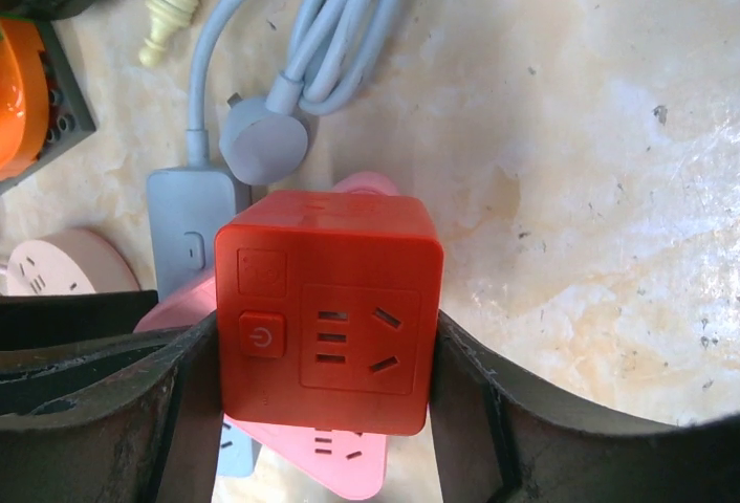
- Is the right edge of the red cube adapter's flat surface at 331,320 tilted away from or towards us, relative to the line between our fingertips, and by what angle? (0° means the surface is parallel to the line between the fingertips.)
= 4 deg towards us
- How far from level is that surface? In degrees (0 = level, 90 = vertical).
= 22 deg
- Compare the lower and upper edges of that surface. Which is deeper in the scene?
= the lower edge
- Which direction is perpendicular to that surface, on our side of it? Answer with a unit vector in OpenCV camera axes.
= x=0.00, y=0.23, z=-0.97
